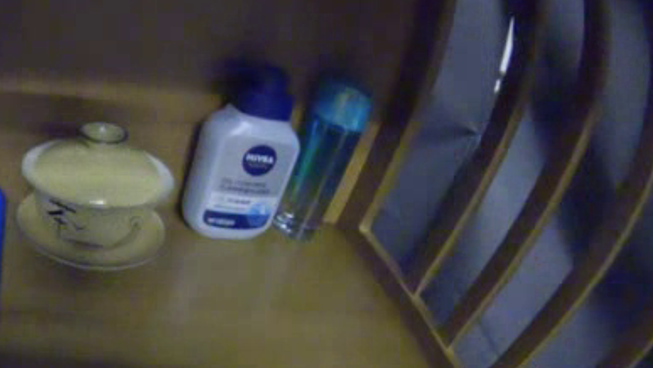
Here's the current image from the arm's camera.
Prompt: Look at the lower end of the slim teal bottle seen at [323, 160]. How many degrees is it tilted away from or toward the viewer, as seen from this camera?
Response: Away from the viewer by 18 degrees.

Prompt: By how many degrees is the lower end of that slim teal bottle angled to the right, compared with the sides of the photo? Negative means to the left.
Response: -21

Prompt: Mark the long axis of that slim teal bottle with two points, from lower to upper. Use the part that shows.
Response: [290, 238] and [349, 82]

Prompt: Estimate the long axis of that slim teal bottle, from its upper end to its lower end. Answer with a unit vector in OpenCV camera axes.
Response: (-0.38, 0.86, 0.34)

